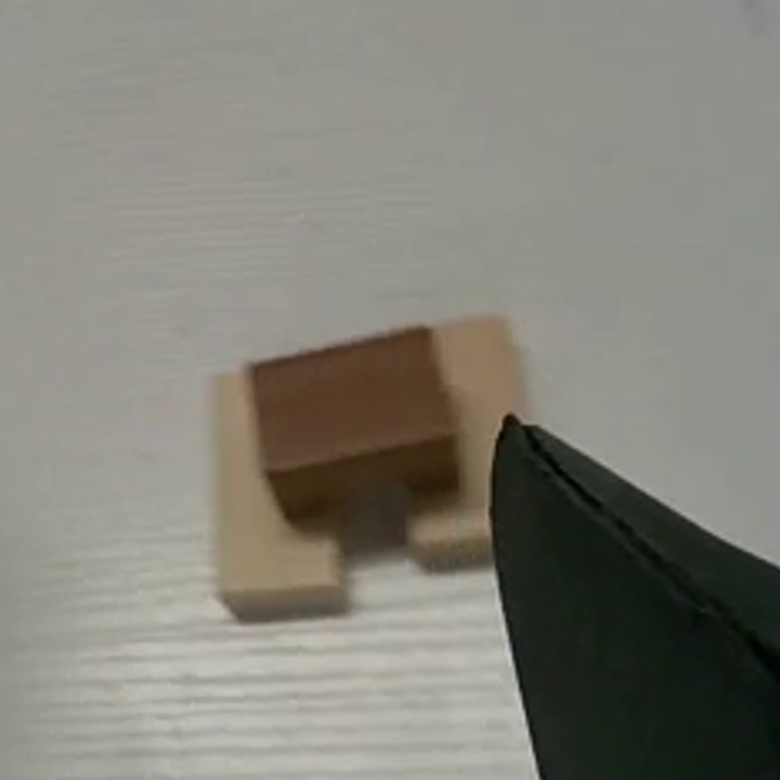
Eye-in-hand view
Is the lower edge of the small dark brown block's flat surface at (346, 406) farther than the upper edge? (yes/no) no
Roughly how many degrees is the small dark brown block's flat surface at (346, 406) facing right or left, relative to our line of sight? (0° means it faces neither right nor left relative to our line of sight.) 8 degrees left
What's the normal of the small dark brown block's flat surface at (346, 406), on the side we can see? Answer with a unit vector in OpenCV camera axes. (-0.10, -0.40, -0.91)
